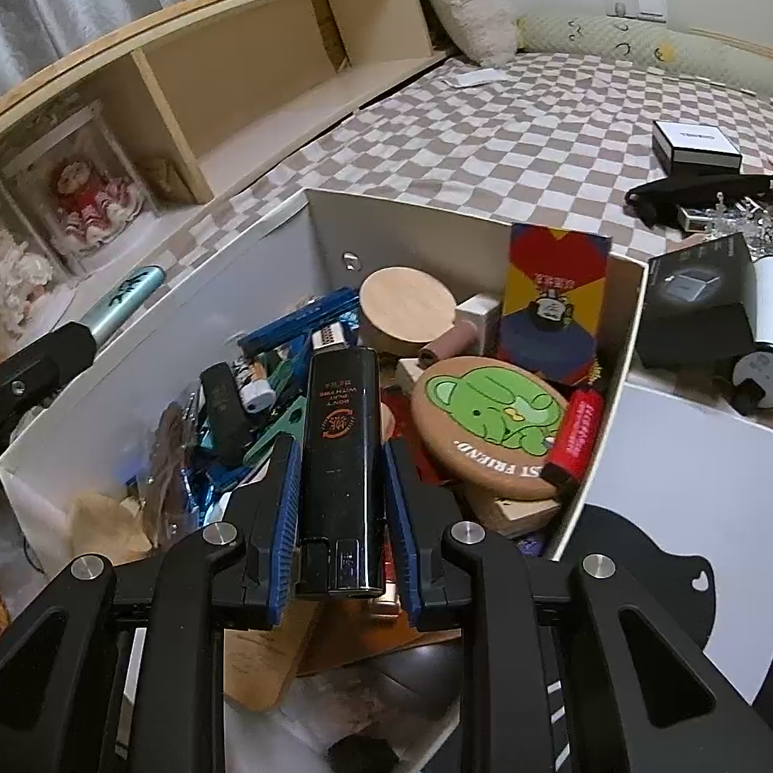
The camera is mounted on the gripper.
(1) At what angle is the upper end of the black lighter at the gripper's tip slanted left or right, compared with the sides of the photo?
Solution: 1 deg right
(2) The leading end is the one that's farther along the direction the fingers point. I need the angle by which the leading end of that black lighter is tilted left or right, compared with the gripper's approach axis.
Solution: 2 deg right
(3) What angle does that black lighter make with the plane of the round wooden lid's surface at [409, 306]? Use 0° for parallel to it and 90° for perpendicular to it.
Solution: 1 deg
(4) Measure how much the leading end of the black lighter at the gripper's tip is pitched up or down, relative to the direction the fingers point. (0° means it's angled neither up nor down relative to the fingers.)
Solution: 37 deg up
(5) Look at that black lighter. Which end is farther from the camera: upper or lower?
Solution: Upper
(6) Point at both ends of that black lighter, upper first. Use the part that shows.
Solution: [345, 333] and [339, 599]
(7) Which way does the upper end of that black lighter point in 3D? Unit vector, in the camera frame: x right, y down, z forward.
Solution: x=-0.04, y=-0.85, z=0.53
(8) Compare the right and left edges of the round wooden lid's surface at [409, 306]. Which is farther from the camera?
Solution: Right
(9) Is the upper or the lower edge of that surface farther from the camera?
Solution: Upper
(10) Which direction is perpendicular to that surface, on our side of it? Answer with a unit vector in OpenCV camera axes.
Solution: x=0.20, y=-0.52, z=-0.83
